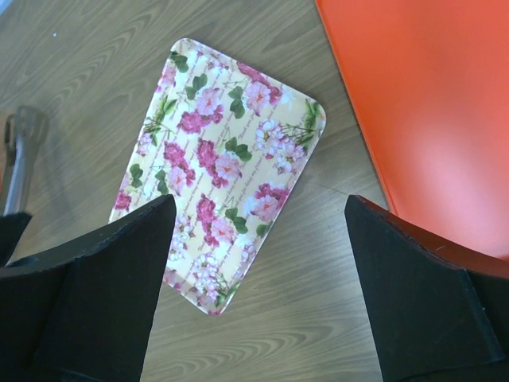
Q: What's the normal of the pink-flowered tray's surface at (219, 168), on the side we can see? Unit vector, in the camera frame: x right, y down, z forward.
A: (-0.38, 0.11, -0.92)
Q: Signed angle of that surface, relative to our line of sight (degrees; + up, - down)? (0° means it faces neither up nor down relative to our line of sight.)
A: -3
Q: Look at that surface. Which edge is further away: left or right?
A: the left edge
